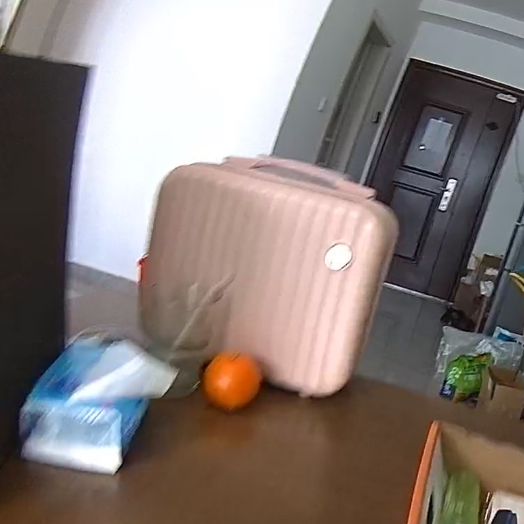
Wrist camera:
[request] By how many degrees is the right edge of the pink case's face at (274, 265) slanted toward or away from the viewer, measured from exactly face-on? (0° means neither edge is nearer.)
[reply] Toward by 19°
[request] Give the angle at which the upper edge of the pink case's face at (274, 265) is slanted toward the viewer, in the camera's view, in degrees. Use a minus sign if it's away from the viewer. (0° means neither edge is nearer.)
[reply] 9
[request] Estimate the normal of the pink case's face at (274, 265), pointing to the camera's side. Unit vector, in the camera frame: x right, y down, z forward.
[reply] (-0.34, 0.14, -0.93)
